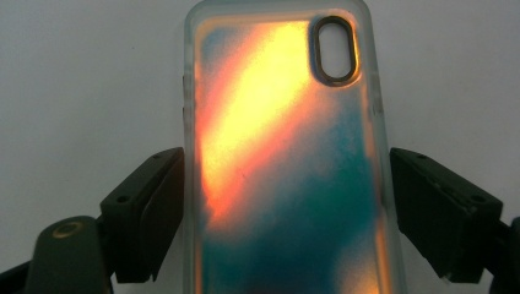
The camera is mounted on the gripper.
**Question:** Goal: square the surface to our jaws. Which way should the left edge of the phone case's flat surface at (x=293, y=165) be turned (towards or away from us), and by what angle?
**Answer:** turn it towards us by 2 degrees

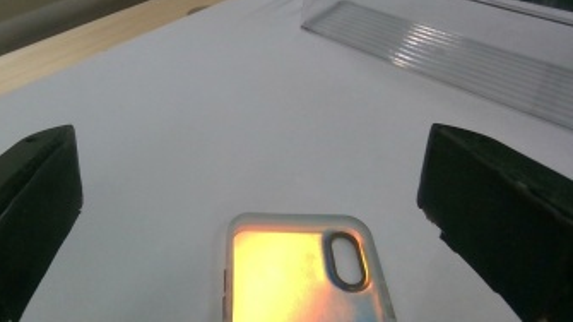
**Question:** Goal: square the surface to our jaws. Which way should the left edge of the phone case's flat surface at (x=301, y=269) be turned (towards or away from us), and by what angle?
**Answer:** 0 degrees

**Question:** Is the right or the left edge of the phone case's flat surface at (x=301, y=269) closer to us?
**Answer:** left

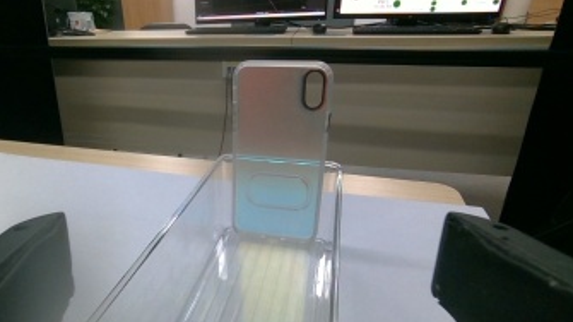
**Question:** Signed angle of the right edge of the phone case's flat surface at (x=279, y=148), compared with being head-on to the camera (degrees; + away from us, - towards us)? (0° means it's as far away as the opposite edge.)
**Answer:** -6

